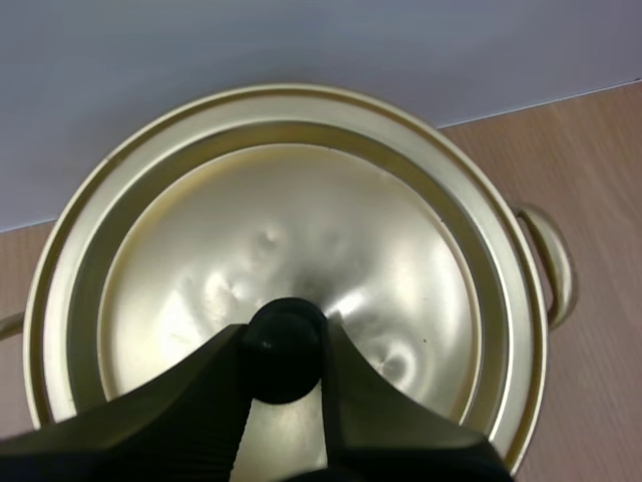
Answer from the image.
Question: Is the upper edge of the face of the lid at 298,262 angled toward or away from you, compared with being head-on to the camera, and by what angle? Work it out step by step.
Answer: Normal (right, down, forward): [-0.03, -0.11, -0.99]
Result: Away by 3°.

